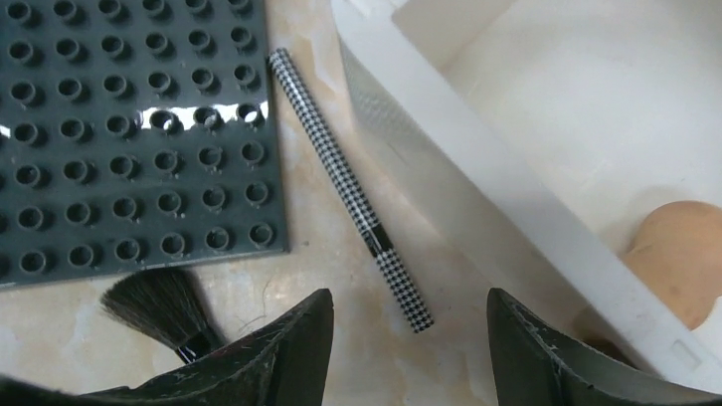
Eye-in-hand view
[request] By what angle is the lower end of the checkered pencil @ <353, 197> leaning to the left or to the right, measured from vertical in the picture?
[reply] 29° right
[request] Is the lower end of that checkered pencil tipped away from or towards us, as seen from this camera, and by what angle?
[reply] 10° towards
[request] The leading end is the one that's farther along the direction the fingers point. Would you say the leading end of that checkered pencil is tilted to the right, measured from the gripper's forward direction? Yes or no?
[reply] No
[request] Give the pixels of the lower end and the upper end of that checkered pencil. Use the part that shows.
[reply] <425, 329> and <274, 51>
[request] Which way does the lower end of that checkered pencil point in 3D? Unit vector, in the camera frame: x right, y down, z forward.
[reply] (0.47, 0.87, -0.14)
